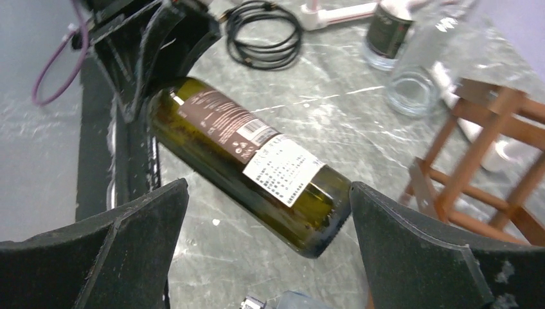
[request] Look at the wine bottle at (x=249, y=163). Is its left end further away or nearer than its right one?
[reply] Further away.
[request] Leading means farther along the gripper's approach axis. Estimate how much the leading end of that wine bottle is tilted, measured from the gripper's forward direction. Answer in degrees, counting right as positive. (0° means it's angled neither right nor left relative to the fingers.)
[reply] -52
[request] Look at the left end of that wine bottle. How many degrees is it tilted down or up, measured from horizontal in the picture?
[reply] 39° up.
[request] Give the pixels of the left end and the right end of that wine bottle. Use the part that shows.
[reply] (x=157, y=90) and (x=337, y=233)
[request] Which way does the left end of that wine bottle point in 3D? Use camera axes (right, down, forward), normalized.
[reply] (-0.76, -0.58, 0.28)
